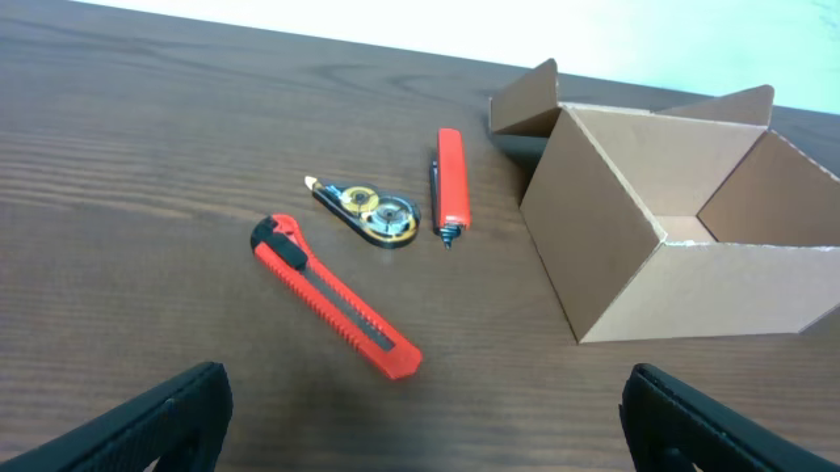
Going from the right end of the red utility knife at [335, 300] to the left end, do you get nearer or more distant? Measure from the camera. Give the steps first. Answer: Ends: left [256, 226]; right [412, 373]
Axis, right to left (right, down, forward): [-0.74, -0.57, 0.36]
Result: more distant
